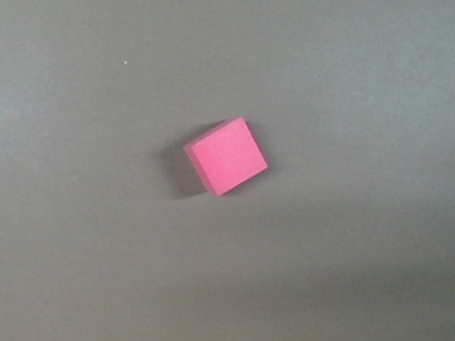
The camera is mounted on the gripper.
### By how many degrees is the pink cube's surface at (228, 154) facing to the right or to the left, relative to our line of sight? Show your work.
Normal (right, down, forward): x=0.17, y=0.03, z=-0.99
Result: 10° right

